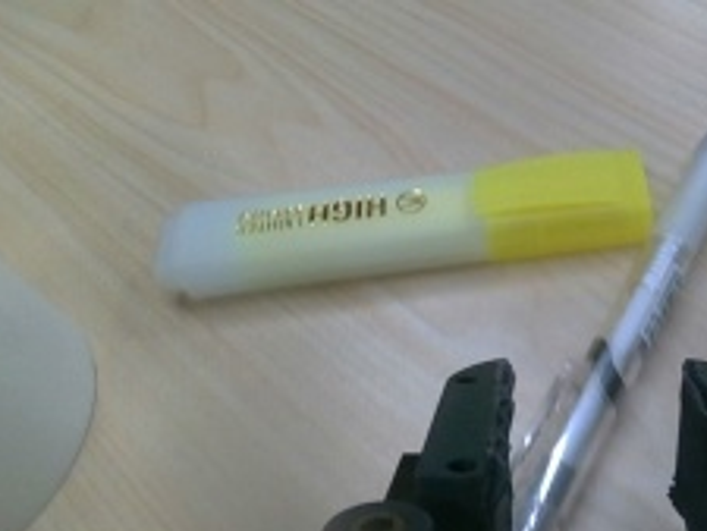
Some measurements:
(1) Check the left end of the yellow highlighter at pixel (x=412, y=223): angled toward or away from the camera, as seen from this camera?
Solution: away
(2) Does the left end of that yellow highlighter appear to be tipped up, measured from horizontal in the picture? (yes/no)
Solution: no
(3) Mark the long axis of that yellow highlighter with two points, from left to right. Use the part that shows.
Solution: (x=152, y=264) and (x=649, y=187)
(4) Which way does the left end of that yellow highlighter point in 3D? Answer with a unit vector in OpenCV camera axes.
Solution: x=-0.95, y=0.17, z=0.25
